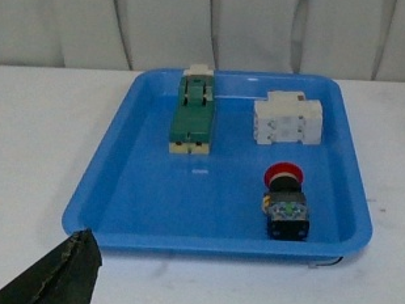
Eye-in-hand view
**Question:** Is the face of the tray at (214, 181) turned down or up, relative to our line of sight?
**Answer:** Up.

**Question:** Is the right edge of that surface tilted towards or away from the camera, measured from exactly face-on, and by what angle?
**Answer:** Towards the camera by 2 degrees.

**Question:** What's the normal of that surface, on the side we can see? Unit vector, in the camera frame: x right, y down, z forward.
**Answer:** x=-0.04, y=-0.82, z=-0.56

